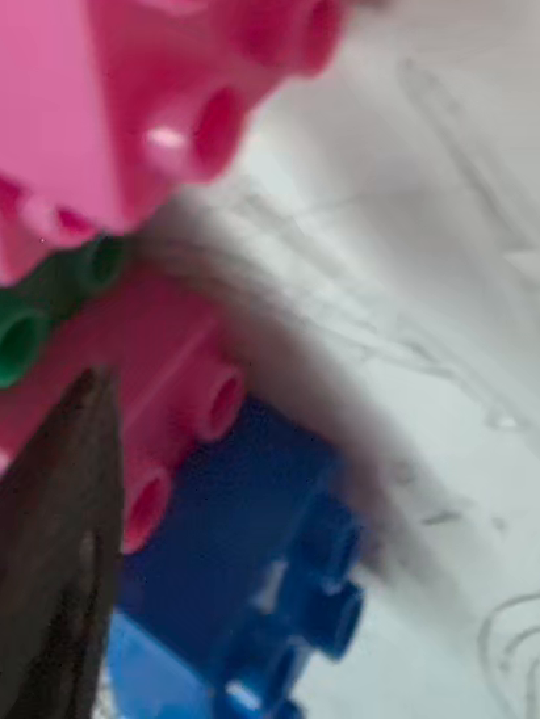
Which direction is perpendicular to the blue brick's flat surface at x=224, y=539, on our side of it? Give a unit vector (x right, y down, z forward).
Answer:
x=-0.04, y=-0.61, z=-0.79
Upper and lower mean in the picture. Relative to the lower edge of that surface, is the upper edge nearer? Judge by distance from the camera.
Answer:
no
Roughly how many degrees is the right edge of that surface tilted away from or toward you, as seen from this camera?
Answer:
5 degrees toward
